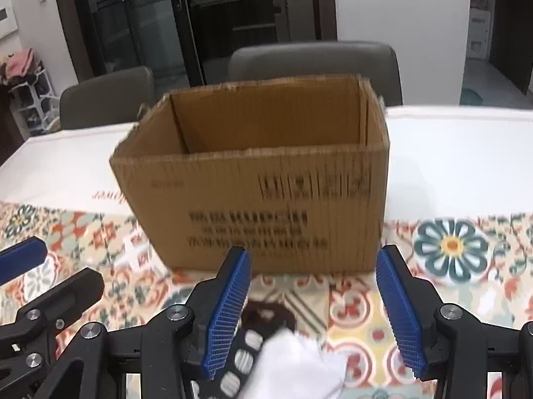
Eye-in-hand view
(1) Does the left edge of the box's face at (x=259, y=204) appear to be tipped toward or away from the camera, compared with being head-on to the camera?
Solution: away
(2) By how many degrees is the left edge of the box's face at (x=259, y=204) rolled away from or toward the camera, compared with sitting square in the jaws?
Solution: away by 2°
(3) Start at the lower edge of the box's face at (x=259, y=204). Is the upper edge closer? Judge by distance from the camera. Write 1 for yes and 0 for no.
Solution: 1
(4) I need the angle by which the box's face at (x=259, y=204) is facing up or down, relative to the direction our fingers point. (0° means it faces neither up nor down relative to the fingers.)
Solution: down by 23°
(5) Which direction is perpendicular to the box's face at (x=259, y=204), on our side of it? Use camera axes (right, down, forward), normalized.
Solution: (-0.15, 0.68, -0.72)
